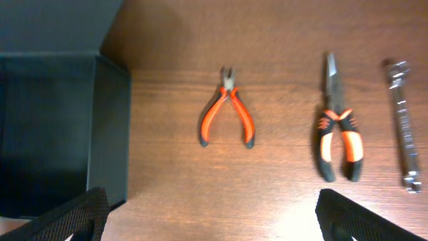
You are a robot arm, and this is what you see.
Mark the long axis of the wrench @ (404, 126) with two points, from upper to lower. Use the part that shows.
(393, 63) and (416, 193)
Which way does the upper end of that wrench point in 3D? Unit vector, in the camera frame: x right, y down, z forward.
x=-0.08, y=-0.99, z=0.10
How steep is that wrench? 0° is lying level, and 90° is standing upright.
1°
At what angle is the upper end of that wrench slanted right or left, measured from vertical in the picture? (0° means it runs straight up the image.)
left by 10°
